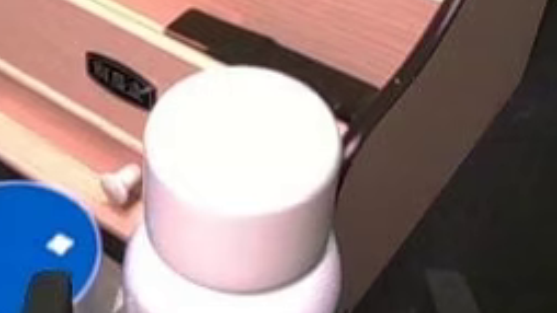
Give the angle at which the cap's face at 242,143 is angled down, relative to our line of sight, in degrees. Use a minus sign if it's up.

-38

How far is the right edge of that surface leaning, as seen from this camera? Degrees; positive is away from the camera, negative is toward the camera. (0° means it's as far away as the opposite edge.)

6

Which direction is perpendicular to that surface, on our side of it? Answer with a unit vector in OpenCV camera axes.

[0.11, -0.61, -0.79]

